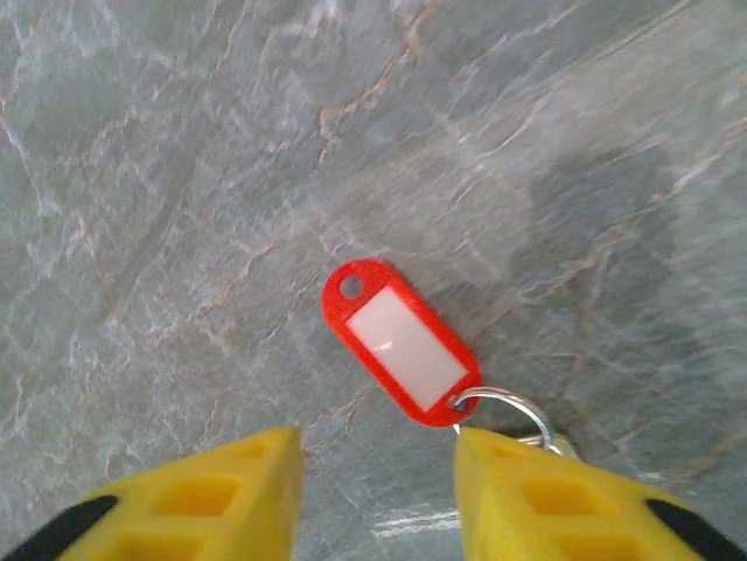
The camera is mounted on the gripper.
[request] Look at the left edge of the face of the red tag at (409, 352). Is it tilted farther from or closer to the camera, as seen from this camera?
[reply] farther from the camera
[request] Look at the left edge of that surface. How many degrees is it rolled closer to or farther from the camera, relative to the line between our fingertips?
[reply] farther from the camera by 18 degrees
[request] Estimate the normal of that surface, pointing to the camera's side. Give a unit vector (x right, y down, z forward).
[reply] [-0.32, -0.05, -0.95]
